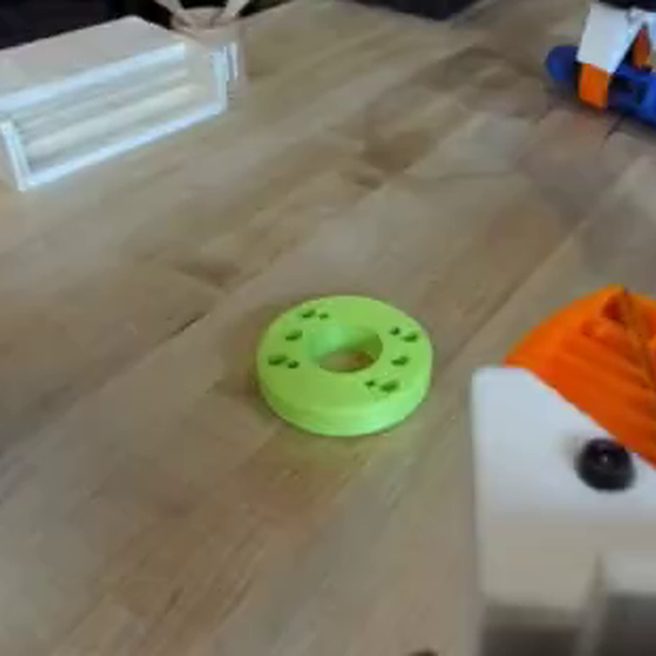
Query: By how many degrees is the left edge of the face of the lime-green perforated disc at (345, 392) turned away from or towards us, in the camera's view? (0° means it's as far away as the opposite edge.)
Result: 4° away from us.
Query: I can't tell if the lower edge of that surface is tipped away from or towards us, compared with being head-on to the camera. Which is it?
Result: Towards us.
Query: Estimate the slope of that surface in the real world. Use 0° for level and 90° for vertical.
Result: 3°.
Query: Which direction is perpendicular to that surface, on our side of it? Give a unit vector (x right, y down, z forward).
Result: x=-0.06, y=-0.74, z=-0.66
